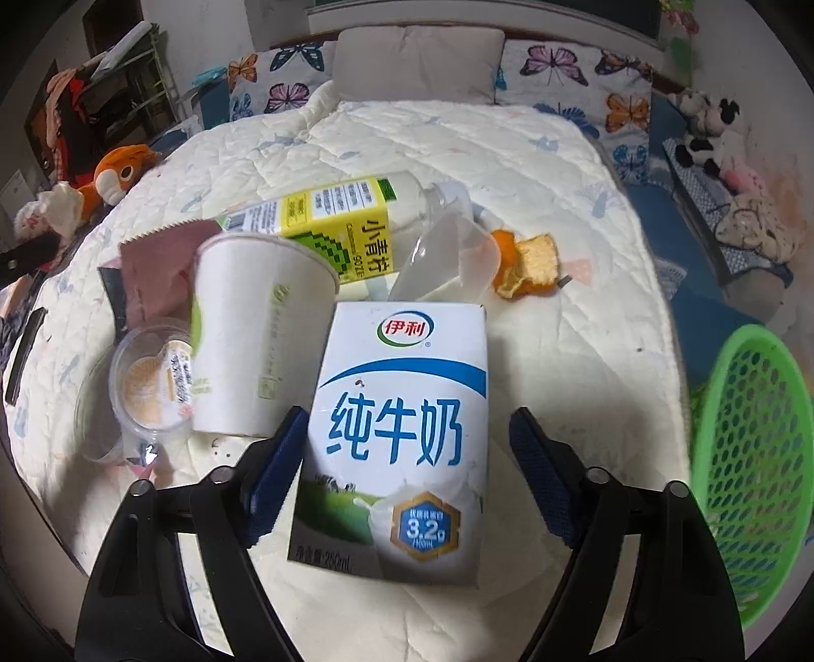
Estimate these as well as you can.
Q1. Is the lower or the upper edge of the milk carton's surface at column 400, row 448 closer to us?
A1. the lower edge

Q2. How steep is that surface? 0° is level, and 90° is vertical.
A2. 2 deg

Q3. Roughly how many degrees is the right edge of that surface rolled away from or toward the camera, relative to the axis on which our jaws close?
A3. 6 deg toward the camera

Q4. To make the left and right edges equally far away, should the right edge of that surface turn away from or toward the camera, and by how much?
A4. turn it 7 deg away from the camera

